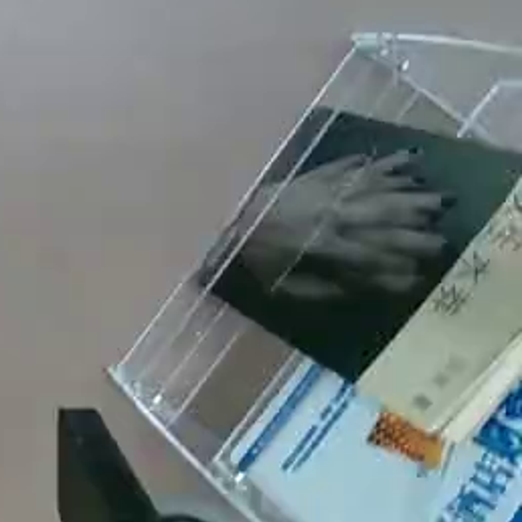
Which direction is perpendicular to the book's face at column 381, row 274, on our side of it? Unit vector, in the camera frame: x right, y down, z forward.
x=-0.57, y=-0.47, z=-0.68
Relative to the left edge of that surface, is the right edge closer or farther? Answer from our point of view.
Closer.
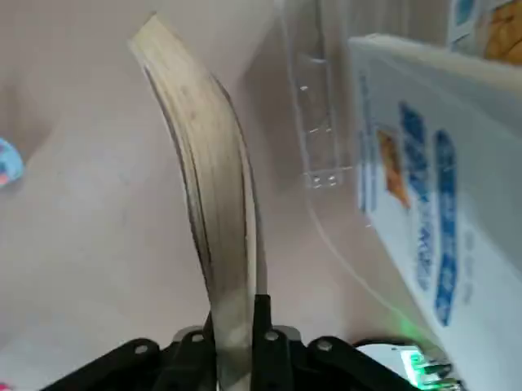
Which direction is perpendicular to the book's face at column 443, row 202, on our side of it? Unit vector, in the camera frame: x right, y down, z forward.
x=-0.97, y=0.25, z=0.05
